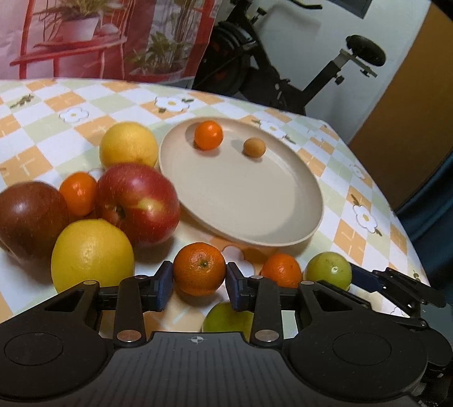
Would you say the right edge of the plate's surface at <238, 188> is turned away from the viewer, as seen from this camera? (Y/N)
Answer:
Y
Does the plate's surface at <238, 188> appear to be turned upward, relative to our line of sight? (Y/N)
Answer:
Y
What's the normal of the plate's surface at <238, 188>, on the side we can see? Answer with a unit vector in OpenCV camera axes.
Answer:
x=0.35, y=-0.61, z=-0.71
